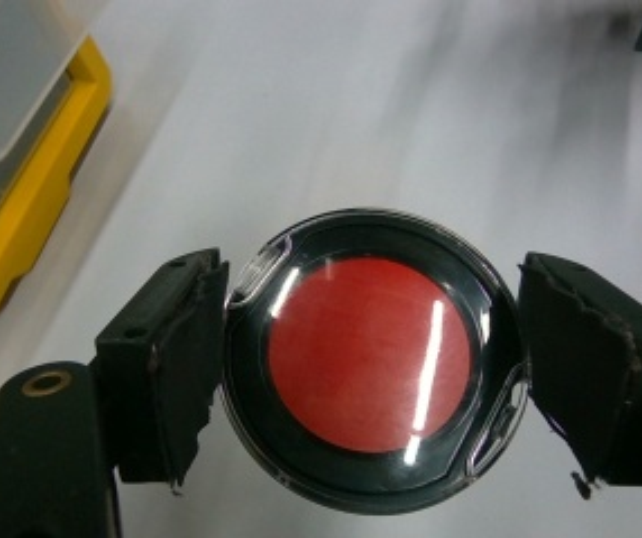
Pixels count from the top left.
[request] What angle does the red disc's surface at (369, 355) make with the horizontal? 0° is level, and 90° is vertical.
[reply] 5 degrees
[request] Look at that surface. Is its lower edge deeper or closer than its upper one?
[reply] closer
